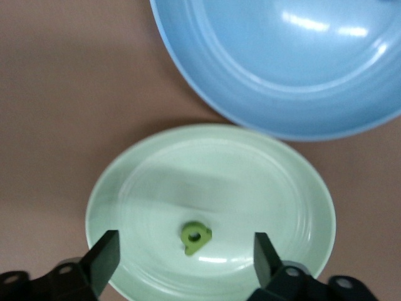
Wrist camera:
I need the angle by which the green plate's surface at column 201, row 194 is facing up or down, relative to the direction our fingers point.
down by 17 deg
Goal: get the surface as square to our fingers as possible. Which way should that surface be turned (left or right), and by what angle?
turn it right by 1 deg
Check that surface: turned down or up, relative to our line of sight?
down
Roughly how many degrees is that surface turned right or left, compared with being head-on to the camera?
left by 1 deg
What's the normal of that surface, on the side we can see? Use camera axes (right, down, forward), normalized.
(-0.02, 0.37, -0.93)
